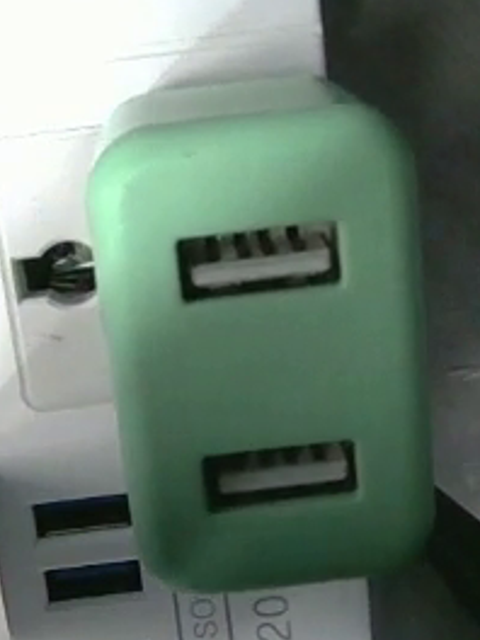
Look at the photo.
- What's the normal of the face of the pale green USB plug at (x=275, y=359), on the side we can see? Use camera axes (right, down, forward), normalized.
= x=0.05, y=0.26, z=-0.96
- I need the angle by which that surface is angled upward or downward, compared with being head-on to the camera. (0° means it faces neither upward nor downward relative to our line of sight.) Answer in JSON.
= {"direction": "down", "degrees": 17}
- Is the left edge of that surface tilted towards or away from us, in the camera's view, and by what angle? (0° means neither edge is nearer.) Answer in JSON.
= {"direction": "towards", "degrees": 5}
